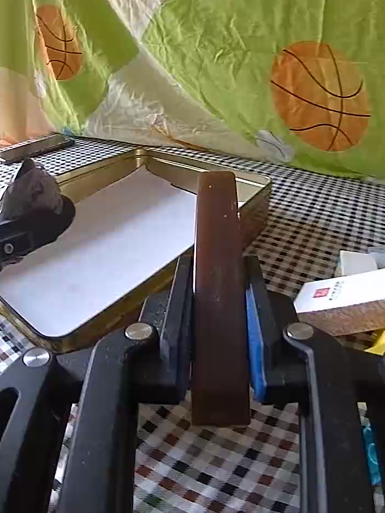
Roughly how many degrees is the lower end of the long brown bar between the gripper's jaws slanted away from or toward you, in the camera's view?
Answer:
toward me by 32°
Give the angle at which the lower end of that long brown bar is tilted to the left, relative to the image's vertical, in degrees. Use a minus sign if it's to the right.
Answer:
-2
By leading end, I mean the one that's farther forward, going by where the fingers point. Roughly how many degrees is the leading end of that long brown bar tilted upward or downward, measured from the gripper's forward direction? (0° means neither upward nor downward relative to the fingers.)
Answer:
upward by 28°
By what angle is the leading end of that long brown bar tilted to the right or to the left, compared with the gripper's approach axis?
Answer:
to the left by 2°
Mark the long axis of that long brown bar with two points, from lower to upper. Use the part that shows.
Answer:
(224, 426) and (214, 171)
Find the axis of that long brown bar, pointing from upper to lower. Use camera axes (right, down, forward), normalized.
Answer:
x=-0.02, y=0.83, z=-0.56
